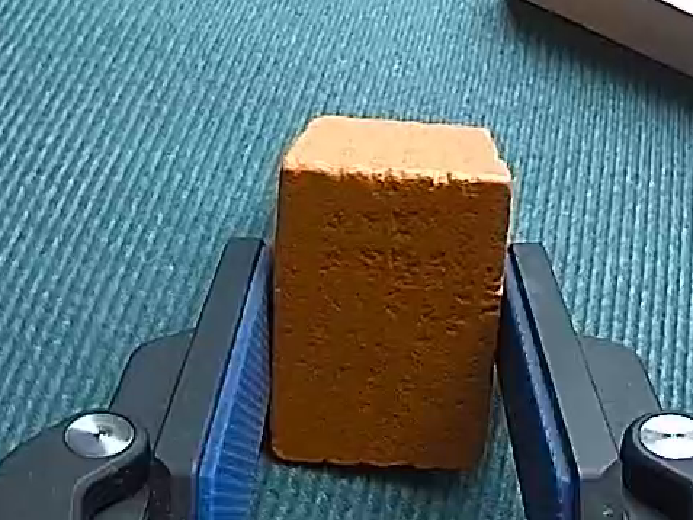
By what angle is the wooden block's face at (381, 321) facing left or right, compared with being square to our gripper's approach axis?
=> 0 degrees.
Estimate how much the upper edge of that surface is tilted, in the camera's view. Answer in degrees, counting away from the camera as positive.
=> -23
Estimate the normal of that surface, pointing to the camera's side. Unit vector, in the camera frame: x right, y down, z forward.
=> x=-0.03, y=0.33, z=-0.94
